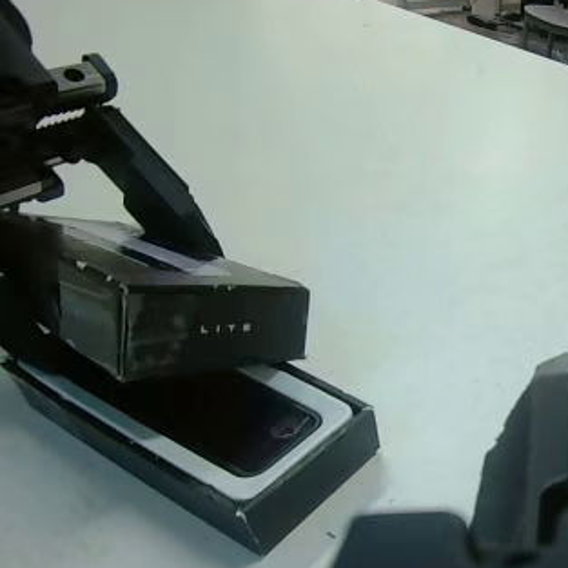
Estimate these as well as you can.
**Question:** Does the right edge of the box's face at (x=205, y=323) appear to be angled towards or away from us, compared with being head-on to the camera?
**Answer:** away from us

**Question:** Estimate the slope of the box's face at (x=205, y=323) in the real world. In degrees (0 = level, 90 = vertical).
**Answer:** 82°

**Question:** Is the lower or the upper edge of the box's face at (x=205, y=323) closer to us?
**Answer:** the upper edge

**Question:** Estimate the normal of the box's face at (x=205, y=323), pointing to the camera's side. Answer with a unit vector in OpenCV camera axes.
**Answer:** x=0.55, y=0.24, z=-0.80

